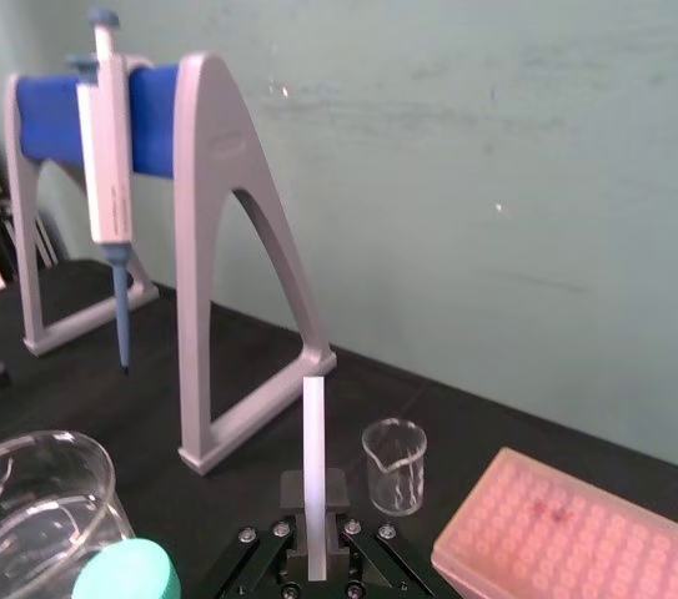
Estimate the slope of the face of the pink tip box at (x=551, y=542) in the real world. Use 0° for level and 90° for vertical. 2°.
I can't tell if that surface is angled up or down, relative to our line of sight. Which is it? Up.
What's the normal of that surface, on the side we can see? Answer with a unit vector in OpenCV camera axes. (-0.06, -0.84, -0.53)
